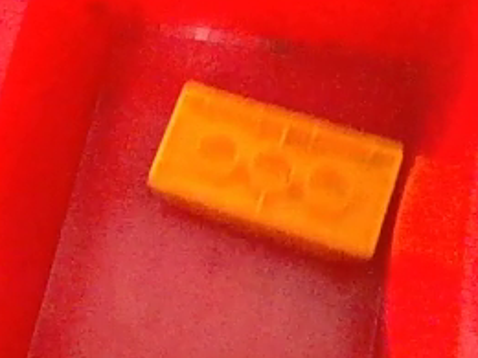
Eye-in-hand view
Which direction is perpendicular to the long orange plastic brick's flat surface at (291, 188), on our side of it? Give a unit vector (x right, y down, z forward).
[0.00, -0.26, -0.97]
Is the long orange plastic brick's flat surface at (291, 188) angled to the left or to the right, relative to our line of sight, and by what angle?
Right by 4 degrees.
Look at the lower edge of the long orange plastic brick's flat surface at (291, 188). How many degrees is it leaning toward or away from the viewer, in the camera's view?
Toward by 14 degrees.
